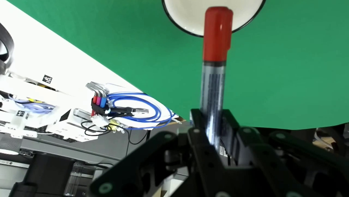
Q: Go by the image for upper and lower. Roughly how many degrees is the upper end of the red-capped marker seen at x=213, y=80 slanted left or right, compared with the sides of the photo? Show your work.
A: Ends: upper x=217, y=7; lower x=209, y=148
Result: Right by 3 degrees.
